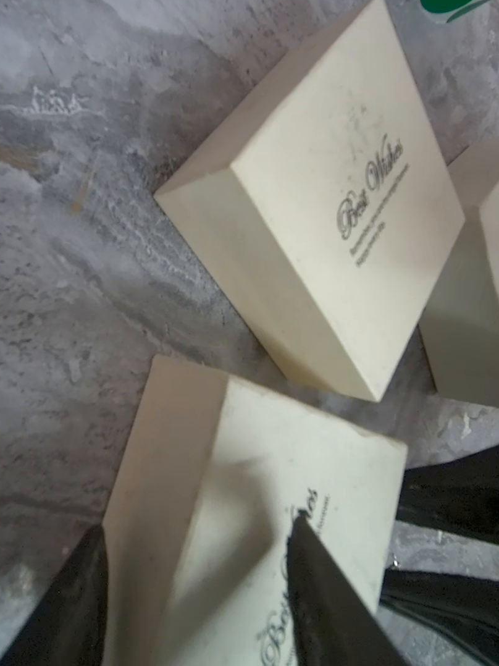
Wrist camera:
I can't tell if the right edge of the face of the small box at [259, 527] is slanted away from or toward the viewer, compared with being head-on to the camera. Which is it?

Away

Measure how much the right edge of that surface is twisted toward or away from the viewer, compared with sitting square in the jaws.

Away by 34 degrees

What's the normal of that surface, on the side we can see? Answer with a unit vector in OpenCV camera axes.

(0.65, 0.03, -0.76)

